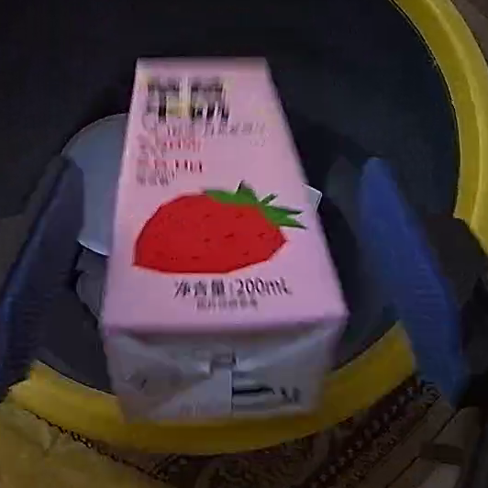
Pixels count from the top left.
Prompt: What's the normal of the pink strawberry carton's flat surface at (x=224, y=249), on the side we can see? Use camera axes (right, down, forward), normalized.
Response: [0.02, -0.69, -0.72]

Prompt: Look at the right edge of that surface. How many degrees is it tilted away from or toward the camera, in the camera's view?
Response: 0°

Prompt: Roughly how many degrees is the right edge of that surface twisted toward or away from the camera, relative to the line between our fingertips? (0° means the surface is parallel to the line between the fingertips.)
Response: toward by 1°

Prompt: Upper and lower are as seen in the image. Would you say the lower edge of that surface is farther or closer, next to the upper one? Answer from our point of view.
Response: closer

